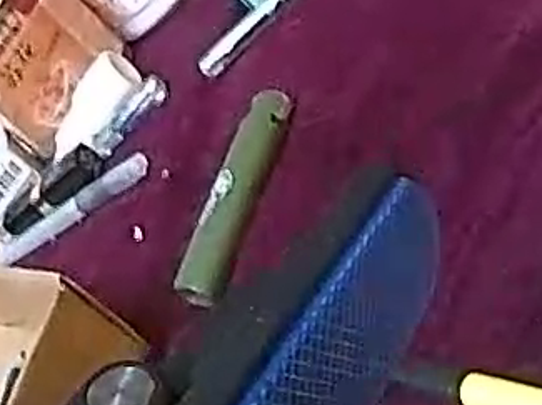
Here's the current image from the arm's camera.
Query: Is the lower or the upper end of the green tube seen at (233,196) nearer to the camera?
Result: Lower
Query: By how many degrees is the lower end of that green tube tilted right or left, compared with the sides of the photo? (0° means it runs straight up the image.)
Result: 22° left
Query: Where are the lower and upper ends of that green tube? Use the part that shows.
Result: (191,304) and (279,90)
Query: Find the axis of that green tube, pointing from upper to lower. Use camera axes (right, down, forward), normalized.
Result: (-0.38, 0.86, -0.34)
